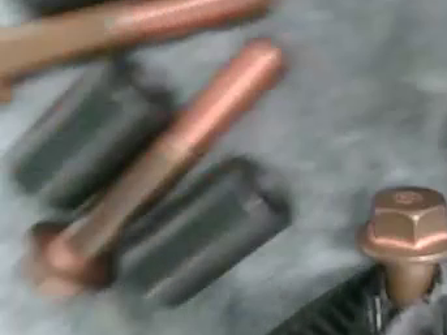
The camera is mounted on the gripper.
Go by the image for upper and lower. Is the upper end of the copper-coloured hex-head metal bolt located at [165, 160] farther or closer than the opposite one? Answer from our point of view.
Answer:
closer
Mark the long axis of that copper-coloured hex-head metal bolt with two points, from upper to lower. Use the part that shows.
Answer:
[277, 48] and [38, 288]
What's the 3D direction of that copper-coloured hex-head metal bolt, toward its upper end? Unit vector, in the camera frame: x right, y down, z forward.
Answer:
x=0.65, y=-0.67, z=-0.36
